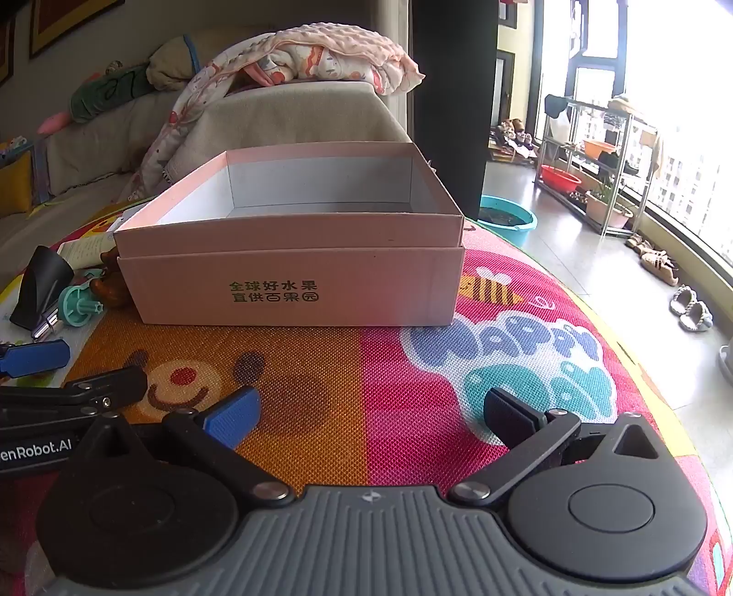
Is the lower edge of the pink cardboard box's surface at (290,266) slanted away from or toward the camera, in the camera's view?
Away
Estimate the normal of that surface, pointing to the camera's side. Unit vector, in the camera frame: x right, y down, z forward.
x=0.01, y=0.55, z=-0.83
